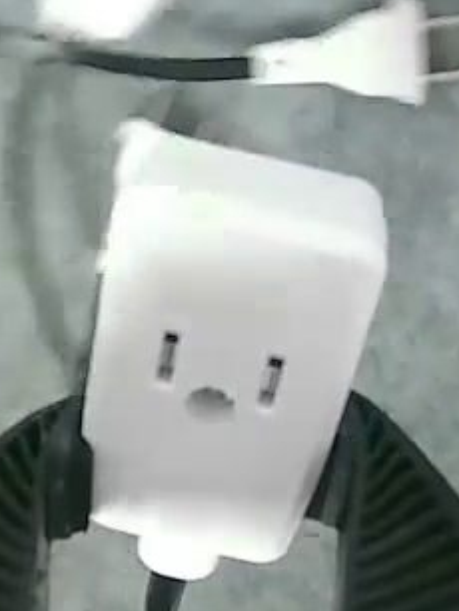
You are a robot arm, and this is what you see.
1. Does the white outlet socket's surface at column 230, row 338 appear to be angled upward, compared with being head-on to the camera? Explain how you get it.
Normal (right, down, forward): (-0.04, 0.48, -0.88)
Result: No.
